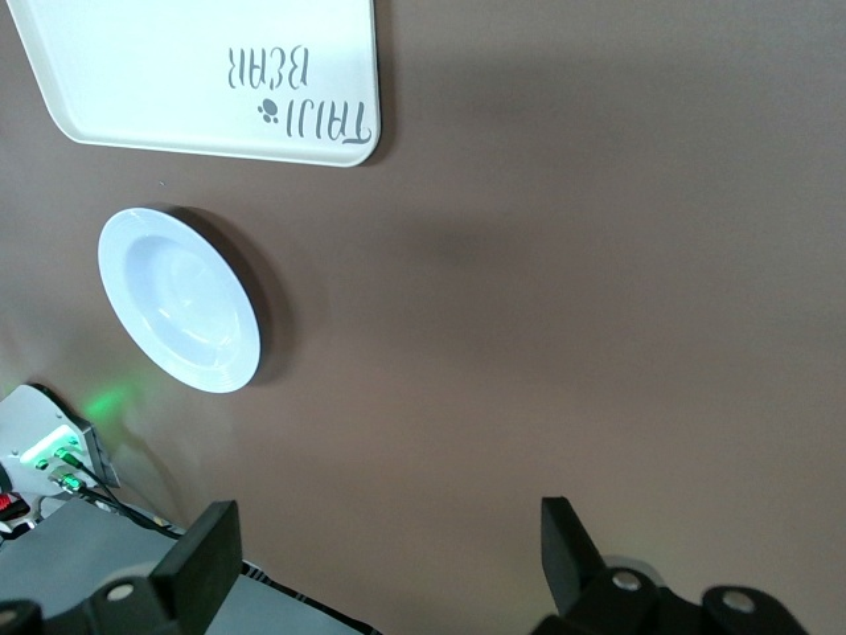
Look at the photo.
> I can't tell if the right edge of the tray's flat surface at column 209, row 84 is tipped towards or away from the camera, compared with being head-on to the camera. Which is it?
Towards the camera
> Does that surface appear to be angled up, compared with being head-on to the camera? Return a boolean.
False
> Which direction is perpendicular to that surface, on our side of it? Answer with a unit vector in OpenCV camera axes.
x=-0.42, y=0.45, z=-0.79
